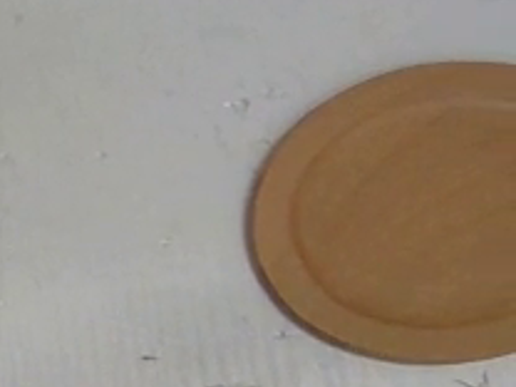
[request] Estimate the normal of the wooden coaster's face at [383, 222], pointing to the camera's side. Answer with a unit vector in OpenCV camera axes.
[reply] (0.12, -0.23, -0.97)
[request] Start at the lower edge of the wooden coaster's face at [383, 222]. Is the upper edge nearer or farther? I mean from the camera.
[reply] farther
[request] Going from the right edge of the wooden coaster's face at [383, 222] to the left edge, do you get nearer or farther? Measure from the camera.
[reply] nearer
